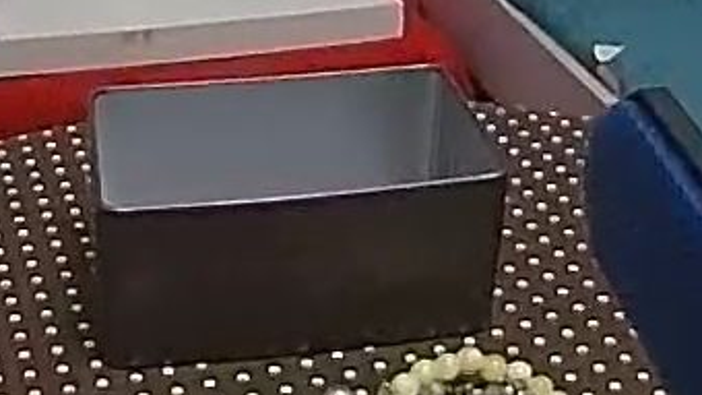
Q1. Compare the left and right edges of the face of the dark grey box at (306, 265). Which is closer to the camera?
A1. left

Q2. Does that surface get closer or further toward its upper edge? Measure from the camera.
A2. closer

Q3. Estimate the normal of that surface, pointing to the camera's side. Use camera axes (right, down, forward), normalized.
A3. [0.23, 0.52, -0.83]

